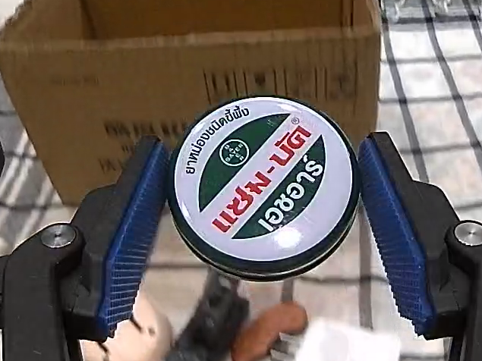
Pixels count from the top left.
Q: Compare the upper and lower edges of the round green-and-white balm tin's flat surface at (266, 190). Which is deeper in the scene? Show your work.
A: Normal (right, down, forward): (-0.07, -0.33, -0.94)
Result: Upper.
